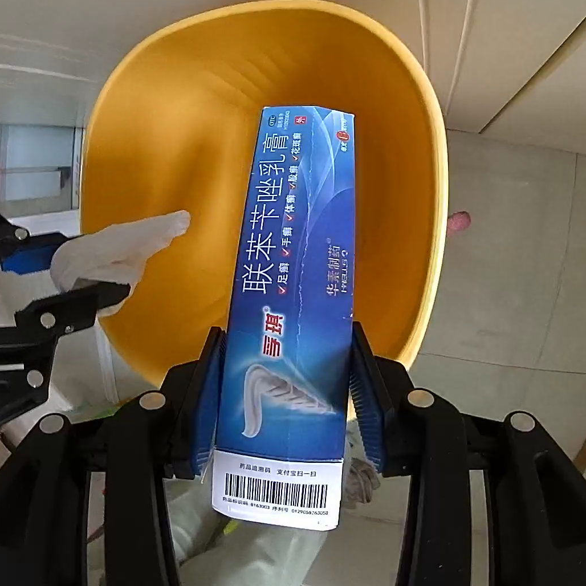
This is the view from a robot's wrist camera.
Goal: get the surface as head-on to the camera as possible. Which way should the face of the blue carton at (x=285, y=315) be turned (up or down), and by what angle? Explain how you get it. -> Normal (right, down, forward): (-0.03, -0.19, -0.98)
Result: turn it 7 degrees down
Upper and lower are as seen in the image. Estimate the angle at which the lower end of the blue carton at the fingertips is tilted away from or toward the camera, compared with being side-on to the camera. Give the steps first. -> Ends: lower (x=272, y=529); upper (x=307, y=105)
Axis, upper to lower (right, down, forward): (-0.08, 0.98, -0.19)
Result: 10 degrees toward
